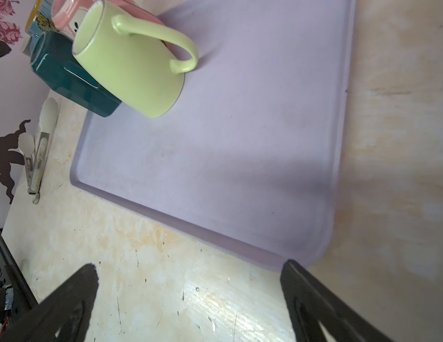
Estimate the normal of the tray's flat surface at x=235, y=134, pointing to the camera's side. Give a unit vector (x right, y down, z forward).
[-0.44, -0.22, -0.87]
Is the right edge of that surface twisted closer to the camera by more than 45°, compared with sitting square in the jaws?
no
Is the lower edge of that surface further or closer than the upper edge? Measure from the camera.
closer
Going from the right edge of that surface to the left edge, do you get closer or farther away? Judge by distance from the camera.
farther away
